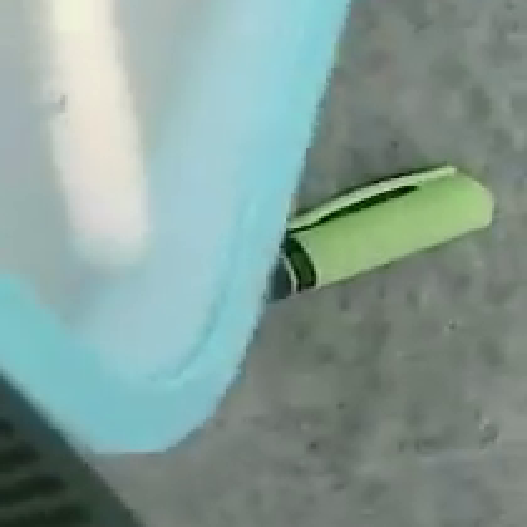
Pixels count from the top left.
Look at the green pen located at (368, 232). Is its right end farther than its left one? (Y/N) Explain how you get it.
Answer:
Ends: right (484, 184); left (259, 276)
Axis, left to right (right, down, forward): x=0.80, y=-0.38, z=0.46
Result: Y
